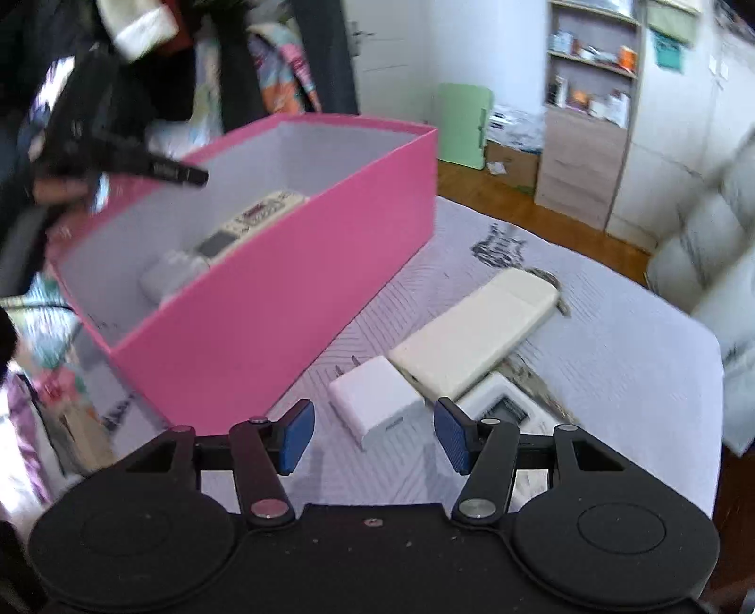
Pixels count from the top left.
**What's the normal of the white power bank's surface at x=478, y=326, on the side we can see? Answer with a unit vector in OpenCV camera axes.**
[-0.05, -0.74, -0.67]

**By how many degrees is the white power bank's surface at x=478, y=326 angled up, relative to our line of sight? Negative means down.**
46

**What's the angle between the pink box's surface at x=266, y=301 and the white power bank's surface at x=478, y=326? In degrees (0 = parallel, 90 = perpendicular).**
88 degrees

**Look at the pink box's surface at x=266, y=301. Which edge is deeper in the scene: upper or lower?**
Lower

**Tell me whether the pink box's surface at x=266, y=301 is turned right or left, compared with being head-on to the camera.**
Right

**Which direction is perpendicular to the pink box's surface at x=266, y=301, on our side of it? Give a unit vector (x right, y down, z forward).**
[0.82, 0.38, -0.43]

